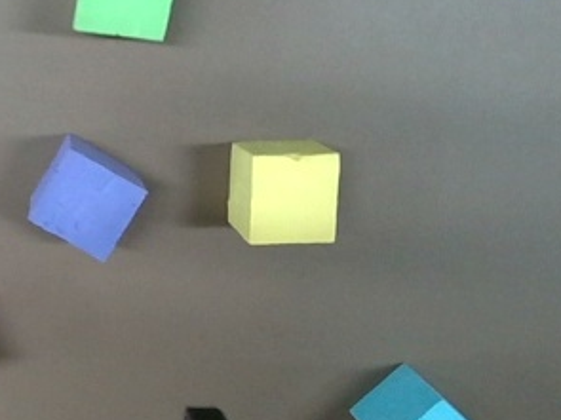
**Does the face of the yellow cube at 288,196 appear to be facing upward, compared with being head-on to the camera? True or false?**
False

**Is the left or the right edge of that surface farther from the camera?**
Right

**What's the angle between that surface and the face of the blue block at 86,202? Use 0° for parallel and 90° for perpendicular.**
1°

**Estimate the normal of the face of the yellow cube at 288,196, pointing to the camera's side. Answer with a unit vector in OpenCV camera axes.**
[0.30, 0.25, -0.92]

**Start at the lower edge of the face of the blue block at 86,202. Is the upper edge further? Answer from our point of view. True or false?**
False

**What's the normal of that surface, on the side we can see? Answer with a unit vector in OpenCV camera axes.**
[0.31, 0.26, -0.92]

